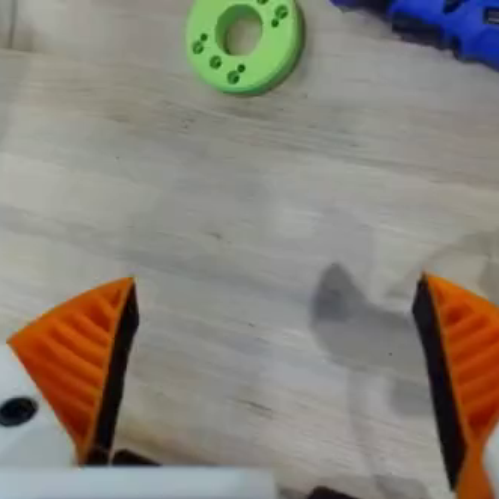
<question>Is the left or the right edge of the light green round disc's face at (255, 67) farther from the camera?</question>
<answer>left</answer>
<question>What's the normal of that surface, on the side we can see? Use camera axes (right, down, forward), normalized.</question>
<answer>x=-0.34, y=0.00, z=-0.94</answer>
